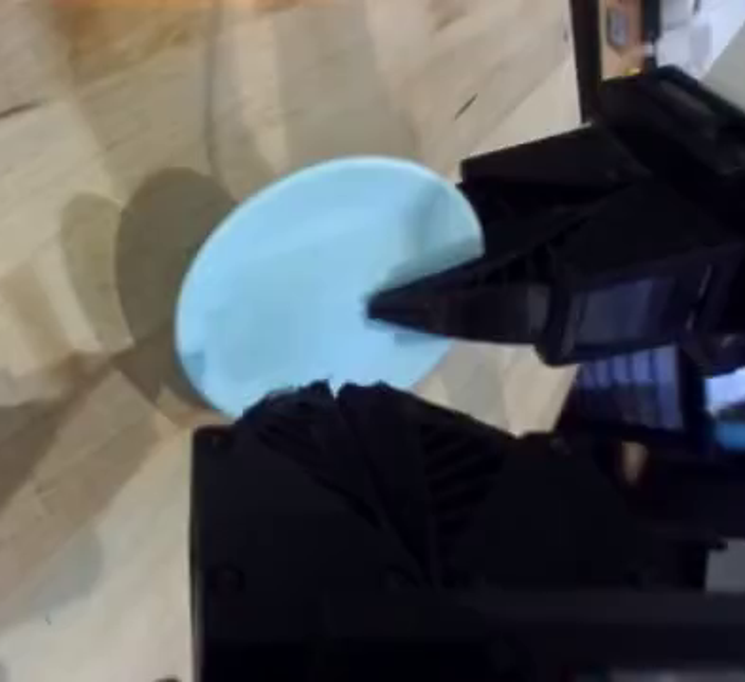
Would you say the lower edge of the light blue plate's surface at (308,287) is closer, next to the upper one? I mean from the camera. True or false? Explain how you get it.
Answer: Normal (right, down, forward): x=0.39, y=0.64, z=-0.66
Result: false
